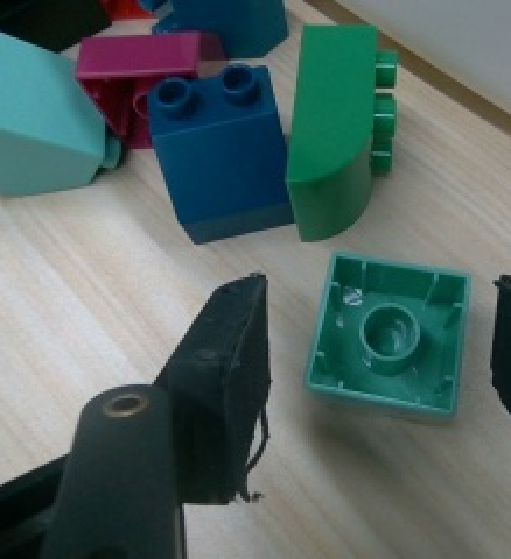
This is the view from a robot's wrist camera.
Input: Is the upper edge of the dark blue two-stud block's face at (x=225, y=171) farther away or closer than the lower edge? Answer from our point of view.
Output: closer
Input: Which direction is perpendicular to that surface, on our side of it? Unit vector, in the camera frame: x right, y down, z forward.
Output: x=-0.04, y=0.44, z=-0.90
